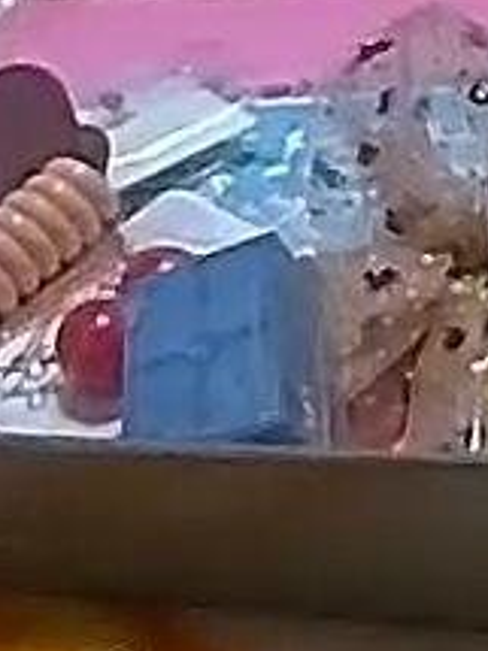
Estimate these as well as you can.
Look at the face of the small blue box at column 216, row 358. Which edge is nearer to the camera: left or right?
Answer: The right edge
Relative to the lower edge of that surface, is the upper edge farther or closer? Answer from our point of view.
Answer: Farther
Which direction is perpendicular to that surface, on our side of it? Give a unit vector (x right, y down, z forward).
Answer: x=-0.38, y=-0.60, z=-0.70
